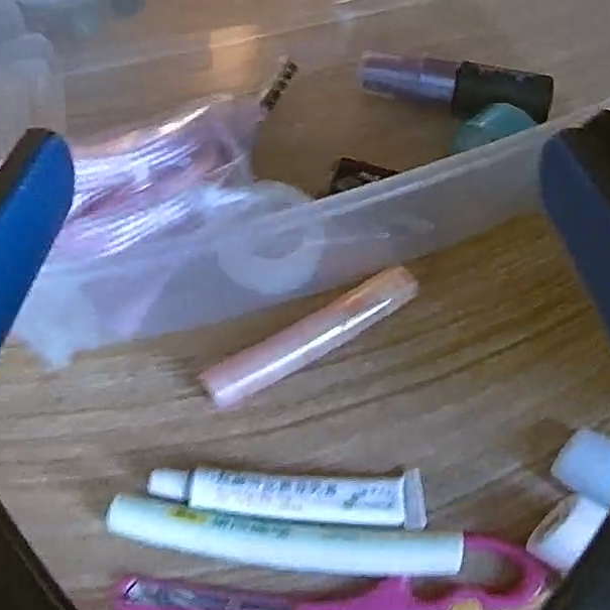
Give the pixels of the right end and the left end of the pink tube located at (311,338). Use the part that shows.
(413,275) and (205,394)

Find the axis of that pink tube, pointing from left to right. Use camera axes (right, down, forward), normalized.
(0.84, -0.50, 0.22)

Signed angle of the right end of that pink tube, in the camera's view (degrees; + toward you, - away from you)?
-12

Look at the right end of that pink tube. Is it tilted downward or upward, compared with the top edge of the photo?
Up

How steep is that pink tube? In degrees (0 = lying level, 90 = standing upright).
1 degree

